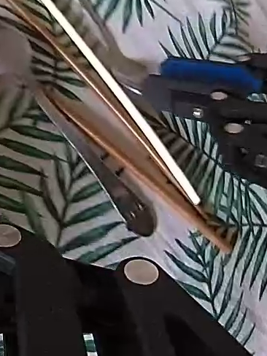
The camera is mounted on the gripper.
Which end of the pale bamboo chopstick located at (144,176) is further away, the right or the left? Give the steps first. Ends: left (52,102); right (232,250)
Axis, right to left (right, down, forward): (-0.76, -0.61, -0.22)
Result: The right end.
